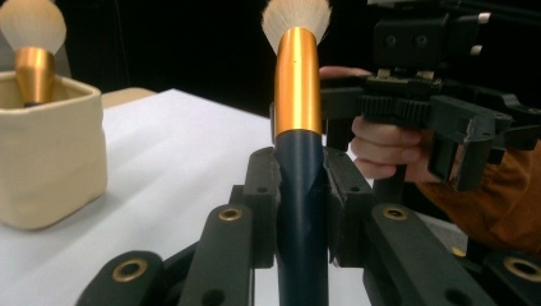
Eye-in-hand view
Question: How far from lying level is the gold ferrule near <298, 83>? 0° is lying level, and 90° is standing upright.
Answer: 39°

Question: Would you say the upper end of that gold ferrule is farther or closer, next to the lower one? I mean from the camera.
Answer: farther

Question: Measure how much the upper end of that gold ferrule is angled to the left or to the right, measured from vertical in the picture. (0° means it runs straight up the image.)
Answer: to the left by 1°

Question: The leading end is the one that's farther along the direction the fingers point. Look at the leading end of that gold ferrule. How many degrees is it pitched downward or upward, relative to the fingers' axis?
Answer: upward by 50°

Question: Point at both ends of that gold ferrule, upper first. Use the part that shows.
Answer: <297, 27> and <299, 135>

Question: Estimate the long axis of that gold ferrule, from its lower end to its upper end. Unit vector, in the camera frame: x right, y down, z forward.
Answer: [0.02, -0.93, 0.38]

